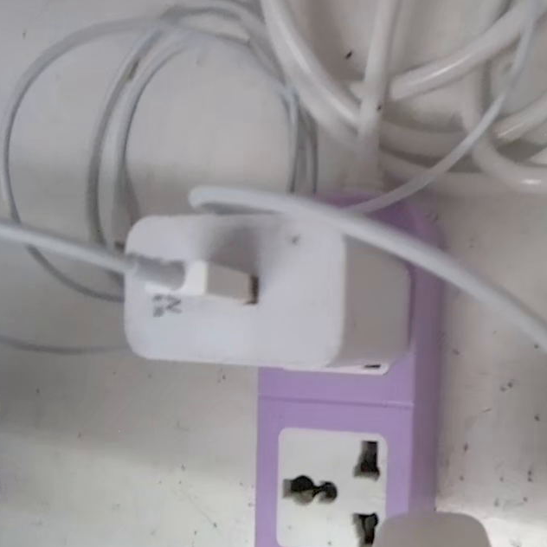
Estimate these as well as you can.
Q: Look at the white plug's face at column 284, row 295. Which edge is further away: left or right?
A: The left edge
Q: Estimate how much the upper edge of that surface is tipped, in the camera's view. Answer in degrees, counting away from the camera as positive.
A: 7
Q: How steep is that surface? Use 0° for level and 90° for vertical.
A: 1°
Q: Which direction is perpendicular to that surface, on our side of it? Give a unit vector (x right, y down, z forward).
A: (-0.47, -0.15, -0.87)
